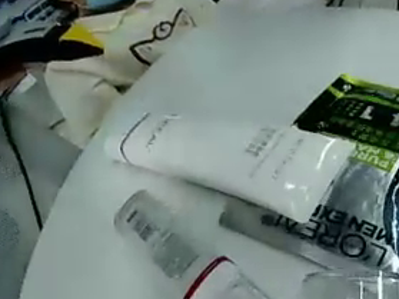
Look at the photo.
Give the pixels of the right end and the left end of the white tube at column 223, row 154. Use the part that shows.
column 339, row 188 and column 107, row 136
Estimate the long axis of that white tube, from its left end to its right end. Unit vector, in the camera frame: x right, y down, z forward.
x=0.78, y=0.20, z=-0.60
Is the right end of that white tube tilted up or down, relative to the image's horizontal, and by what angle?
Down by 12°.
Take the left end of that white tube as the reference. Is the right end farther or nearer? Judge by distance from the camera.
Nearer.
